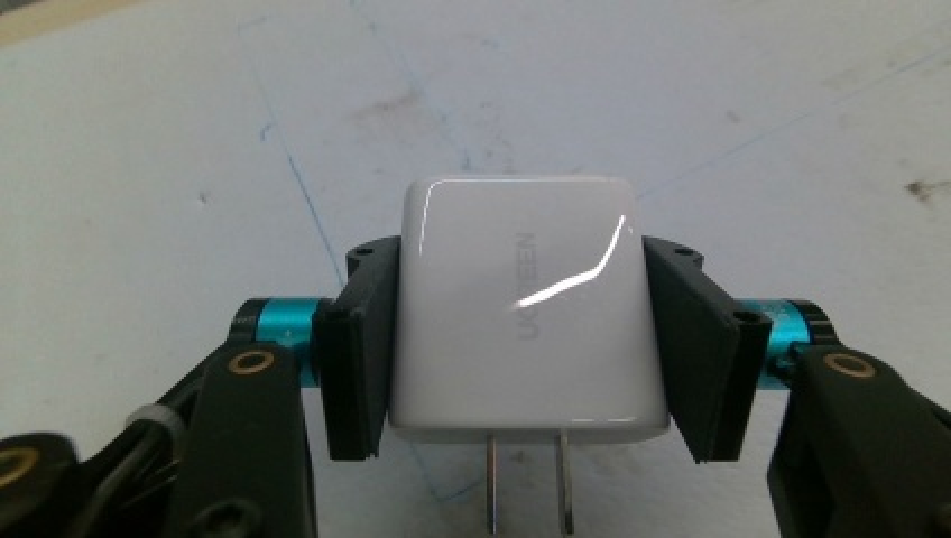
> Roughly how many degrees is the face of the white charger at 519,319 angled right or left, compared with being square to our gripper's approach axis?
1° right
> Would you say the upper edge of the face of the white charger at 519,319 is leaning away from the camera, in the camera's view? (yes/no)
Yes
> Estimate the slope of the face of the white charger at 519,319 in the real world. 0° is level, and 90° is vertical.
6°
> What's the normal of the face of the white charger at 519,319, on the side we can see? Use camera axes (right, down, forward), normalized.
x=0.01, y=-0.43, z=-0.90
